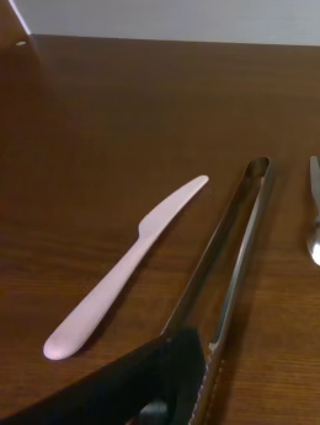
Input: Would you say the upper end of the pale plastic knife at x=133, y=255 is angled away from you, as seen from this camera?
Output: Yes
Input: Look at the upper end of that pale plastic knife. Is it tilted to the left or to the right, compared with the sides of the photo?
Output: Right
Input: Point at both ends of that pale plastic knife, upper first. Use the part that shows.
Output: x=198, y=171 and x=52, y=359
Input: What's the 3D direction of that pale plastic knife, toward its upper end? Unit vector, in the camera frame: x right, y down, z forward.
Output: [0.46, -0.68, 0.57]
